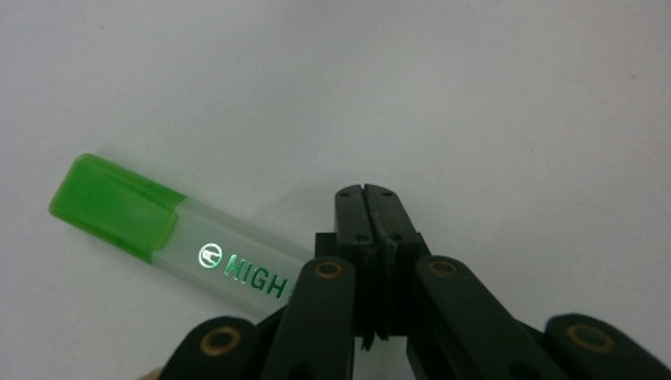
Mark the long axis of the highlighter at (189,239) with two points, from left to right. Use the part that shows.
(61,178) and (294,289)
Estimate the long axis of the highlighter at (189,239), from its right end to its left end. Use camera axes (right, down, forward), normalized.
x=-0.89, y=-0.45, z=-0.09
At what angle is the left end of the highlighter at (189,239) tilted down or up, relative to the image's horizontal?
Up by 26 degrees
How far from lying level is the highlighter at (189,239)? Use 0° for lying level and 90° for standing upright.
11 degrees
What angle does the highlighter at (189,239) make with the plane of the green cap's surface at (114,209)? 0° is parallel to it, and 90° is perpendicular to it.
7 degrees
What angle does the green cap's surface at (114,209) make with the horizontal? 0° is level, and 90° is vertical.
4 degrees
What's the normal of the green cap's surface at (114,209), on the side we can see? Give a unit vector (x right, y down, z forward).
x=0.03, y=-0.13, z=-0.99
